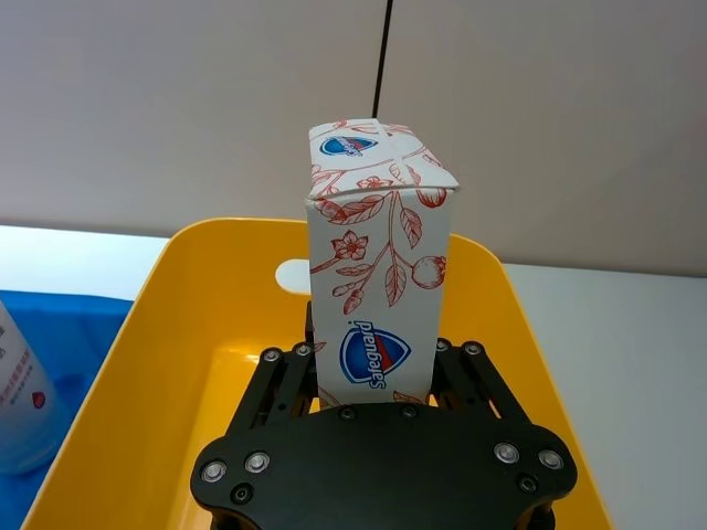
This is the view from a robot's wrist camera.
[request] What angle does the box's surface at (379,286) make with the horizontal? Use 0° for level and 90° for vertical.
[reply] 81 degrees
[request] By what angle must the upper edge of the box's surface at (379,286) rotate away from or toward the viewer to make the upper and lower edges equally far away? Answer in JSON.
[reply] {"turn": "away", "degrees": 36}
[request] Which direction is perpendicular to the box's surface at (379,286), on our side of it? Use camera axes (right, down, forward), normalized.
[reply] (0.06, 0.54, -0.84)
